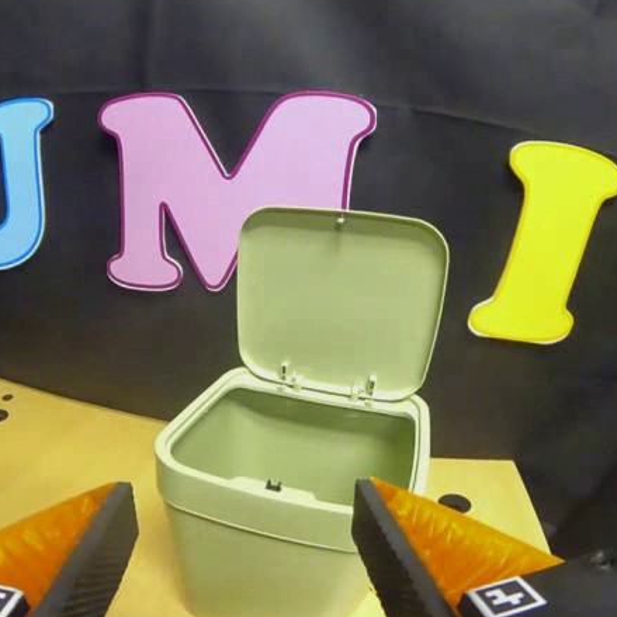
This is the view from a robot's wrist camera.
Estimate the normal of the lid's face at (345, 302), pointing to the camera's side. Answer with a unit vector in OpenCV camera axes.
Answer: [-0.28, 0.34, -0.90]
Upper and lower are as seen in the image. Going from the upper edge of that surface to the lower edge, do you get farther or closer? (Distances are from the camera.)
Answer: Farther.
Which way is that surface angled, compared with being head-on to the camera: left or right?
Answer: Left.
